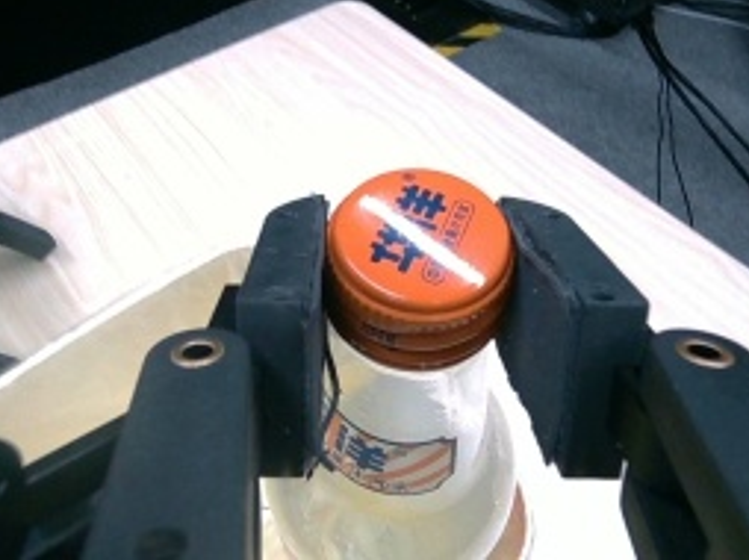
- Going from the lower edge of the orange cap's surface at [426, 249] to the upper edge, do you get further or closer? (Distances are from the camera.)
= further
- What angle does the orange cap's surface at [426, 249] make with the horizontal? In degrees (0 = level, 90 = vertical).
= 2°
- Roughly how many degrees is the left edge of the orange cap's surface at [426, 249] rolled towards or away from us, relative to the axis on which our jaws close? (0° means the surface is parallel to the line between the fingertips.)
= 1° towards us
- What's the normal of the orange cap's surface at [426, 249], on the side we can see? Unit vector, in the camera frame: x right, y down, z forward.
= [0.05, -0.56, -0.83]
